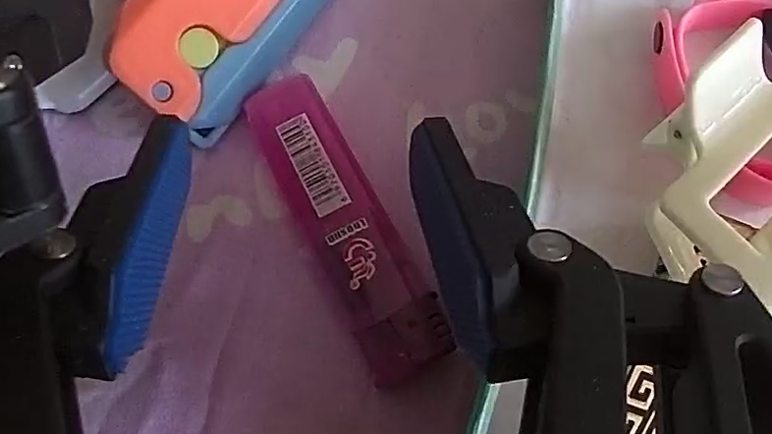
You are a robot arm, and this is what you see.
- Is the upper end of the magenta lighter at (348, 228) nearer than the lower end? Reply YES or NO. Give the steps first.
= Ends: upper (271, 83); lower (427, 369)
Axis, lower to upper (right, down, forward): x=-0.48, y=-0.84, z=0.26
Result: NO
